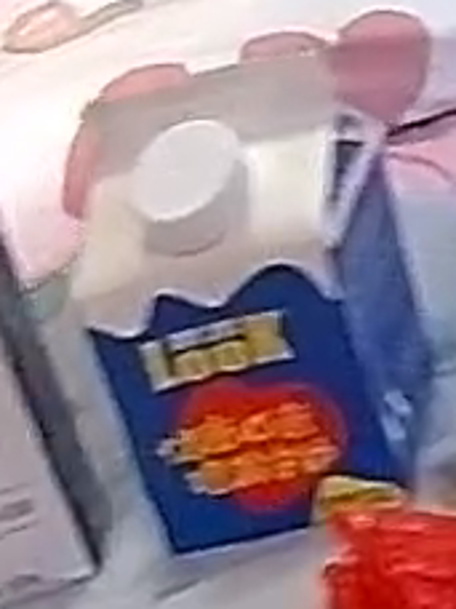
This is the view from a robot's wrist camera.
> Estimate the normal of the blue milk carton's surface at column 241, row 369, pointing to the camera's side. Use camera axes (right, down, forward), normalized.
(-0.22, 0.44, -0.87)
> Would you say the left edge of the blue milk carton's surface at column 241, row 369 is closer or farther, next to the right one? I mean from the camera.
Farther
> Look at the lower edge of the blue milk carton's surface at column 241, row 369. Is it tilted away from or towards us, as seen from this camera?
Away from us
